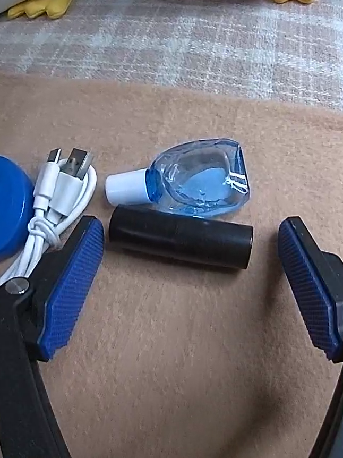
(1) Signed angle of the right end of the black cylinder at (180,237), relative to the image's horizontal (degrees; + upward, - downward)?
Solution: -11
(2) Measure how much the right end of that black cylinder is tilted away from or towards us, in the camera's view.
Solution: towards us by 9 degrees
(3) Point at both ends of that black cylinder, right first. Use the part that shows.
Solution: (251,249) and (109,222)
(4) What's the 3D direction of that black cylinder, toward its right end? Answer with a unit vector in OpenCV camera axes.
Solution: [0.97, 0.19, -0.18]
